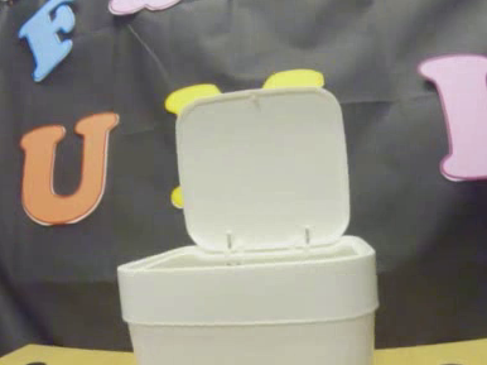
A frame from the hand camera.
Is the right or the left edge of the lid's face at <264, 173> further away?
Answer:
Left.
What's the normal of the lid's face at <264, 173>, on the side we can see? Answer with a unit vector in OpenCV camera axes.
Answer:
[-0.20, 0.01, -0.98]
